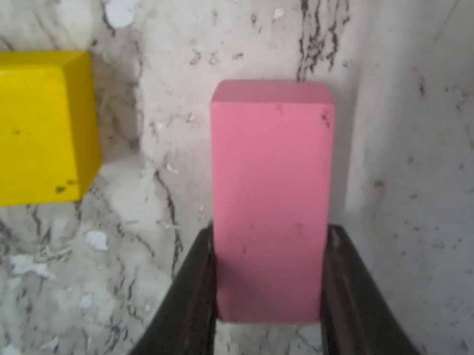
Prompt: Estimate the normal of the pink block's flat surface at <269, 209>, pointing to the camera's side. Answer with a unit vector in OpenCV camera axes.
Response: x=-0.08, y=0.51, z=-0.86

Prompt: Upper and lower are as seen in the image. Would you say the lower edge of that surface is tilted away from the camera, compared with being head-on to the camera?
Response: Yes.

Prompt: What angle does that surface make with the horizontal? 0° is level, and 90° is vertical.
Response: 10 degrees.

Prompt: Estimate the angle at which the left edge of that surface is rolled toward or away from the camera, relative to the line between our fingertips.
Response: 0 degrees.

